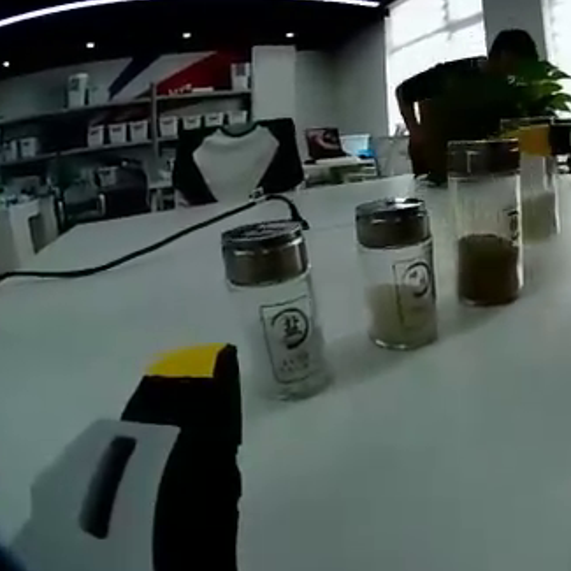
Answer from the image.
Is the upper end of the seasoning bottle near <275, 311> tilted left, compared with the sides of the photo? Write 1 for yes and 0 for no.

1

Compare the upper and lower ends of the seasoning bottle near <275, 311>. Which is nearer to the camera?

the upper end

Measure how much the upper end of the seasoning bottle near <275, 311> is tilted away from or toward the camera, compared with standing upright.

3° away from the camera

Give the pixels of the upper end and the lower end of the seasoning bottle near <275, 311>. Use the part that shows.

<259, 222> and <299, 398>

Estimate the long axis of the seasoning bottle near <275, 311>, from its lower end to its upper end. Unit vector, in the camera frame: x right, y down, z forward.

(-0.16, -0.94, -0.29)

